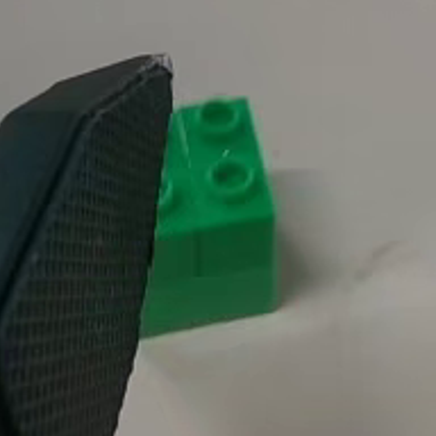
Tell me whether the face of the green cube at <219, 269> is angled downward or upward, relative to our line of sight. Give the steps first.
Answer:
Normal (right, down, forward): [0.16, 0.81, -0.57]
Result: downward
